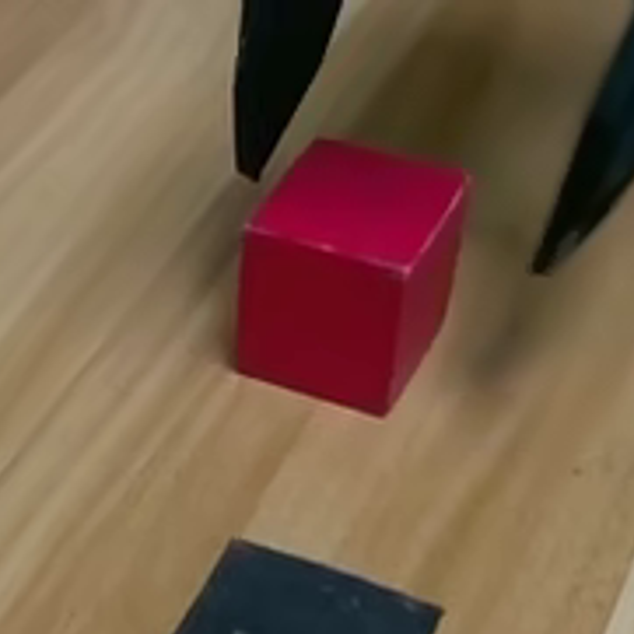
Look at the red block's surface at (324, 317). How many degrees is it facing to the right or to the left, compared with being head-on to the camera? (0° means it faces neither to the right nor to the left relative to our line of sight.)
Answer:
left by 25°
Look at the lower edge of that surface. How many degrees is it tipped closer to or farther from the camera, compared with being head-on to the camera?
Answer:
farther by 32°
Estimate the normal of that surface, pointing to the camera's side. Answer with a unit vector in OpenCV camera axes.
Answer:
[-0.37, 0.50, -0.79]
